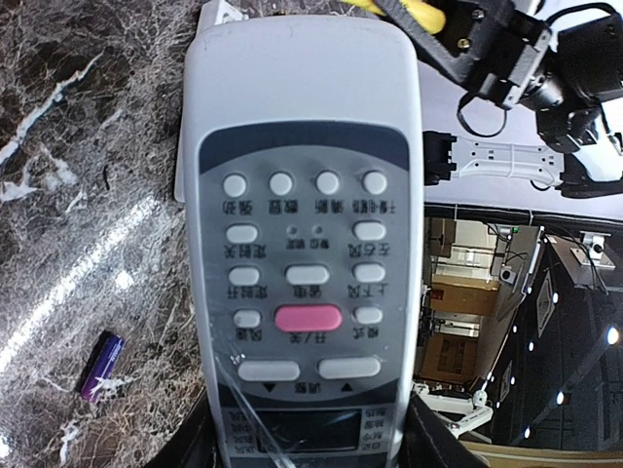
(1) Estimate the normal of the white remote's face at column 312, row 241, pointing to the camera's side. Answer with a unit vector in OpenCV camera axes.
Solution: (0.03, 0.11, -0.99)
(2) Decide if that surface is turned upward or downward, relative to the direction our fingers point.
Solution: Up.
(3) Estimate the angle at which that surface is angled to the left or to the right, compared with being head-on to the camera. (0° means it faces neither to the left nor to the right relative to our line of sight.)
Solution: 2 degrees right.
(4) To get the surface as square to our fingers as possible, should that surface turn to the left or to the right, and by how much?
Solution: Turn it 1 degree left.
